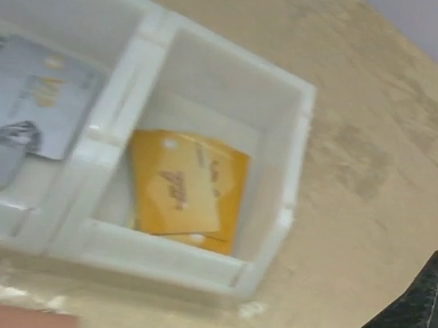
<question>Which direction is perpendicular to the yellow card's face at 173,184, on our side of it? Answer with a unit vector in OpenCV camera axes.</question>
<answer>[0.36, -0.46, -0.81]</answer>
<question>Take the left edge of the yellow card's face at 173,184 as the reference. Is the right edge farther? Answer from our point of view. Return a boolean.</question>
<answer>True</answer>
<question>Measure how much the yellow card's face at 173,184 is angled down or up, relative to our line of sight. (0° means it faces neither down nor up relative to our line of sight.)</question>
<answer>Up by 27 deg</answer>
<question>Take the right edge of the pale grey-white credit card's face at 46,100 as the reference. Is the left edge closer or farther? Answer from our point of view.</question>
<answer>Closer</answer>
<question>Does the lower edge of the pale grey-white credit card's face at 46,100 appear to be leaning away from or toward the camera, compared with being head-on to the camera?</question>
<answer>Toward</answer>
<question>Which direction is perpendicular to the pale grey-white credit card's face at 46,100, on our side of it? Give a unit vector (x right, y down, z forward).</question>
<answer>[0.35, -0.45, -0.82]</answer>
